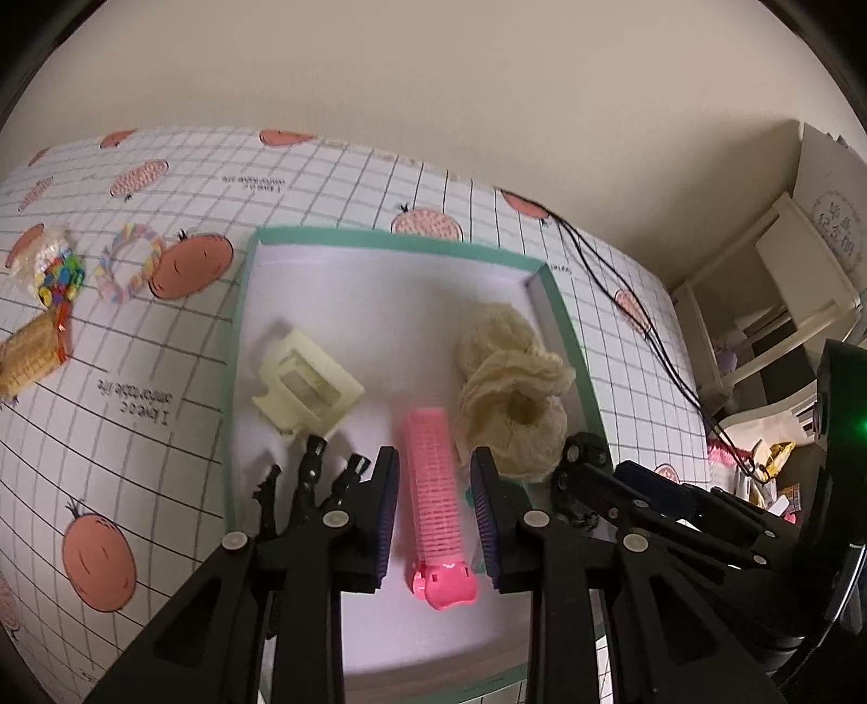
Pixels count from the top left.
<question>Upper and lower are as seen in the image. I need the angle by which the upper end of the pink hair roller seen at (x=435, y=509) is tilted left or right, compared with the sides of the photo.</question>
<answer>6 degrees left</answer>
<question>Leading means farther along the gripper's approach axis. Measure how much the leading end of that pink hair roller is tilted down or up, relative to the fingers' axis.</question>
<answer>49 degrees up</answer>
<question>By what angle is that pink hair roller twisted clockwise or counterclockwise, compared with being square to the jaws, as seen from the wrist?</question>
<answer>7 degrees counterclockwise</answer>
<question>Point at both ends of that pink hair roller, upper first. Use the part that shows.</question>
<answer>(x=425, y=407) and (x=446, y=610)</answer>
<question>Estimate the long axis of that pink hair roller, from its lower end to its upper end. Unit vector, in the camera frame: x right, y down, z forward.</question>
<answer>x=-0.10, y=-0.87, z=0.48</answer>
